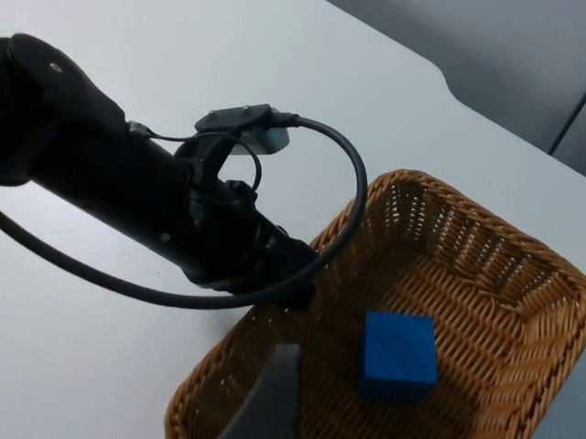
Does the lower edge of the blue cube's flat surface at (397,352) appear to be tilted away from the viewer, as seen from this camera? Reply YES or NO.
NO
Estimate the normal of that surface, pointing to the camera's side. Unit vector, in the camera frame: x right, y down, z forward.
x=0.03, y=-0.54, z=-0.84
